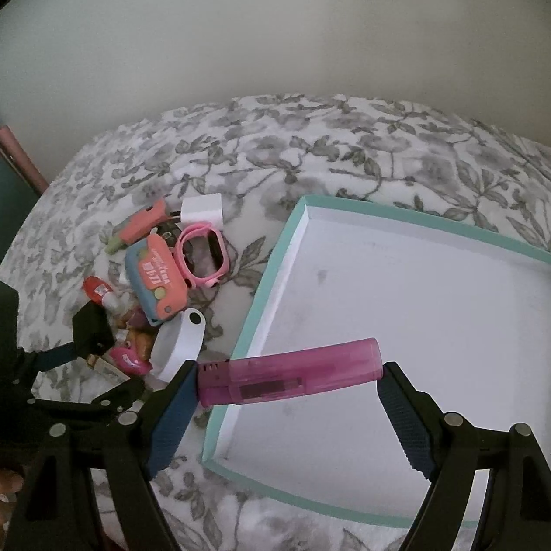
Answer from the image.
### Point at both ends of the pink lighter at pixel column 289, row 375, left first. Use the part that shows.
column 197, row 388 and column 381, row 356

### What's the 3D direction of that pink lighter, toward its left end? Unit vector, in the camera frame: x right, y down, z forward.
(-0.99, 0.15, -0.06)

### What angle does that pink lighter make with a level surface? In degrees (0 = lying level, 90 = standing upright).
11°

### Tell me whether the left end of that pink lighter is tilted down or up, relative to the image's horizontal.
down

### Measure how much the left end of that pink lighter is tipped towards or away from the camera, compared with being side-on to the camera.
towards by 3°

